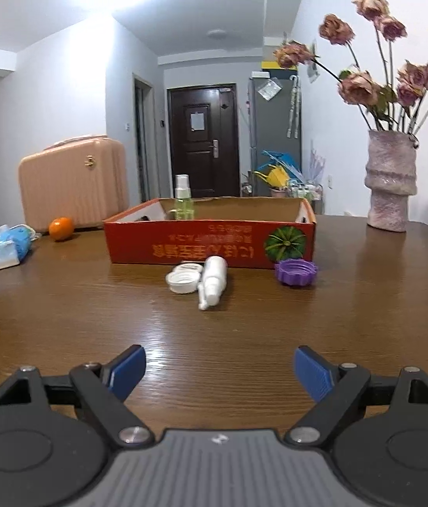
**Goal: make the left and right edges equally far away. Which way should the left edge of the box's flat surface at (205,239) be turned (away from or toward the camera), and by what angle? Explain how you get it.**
Normal (right, down, forward): (-0.23, 0.38, -0.90)
Result: Turn it 16° toward the camera.

